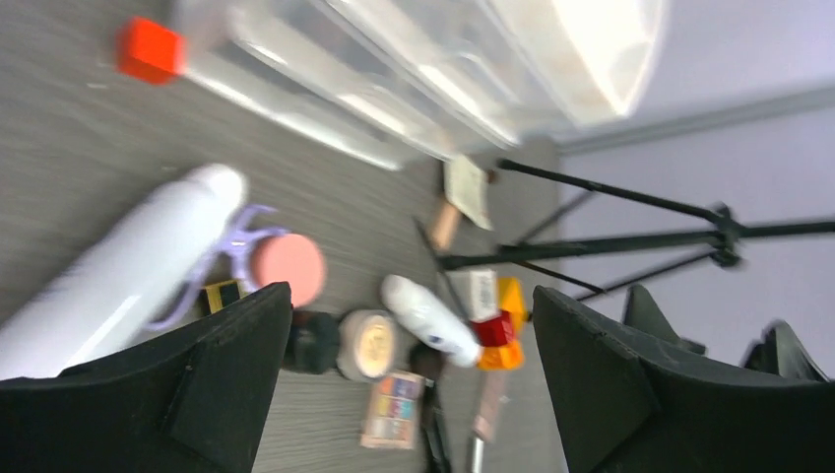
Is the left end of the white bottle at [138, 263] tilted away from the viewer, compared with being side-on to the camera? no
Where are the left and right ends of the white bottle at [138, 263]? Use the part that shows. [14, 386] and [234, 167]
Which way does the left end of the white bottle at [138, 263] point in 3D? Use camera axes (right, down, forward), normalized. (-0.35, 0.71, -0.62)
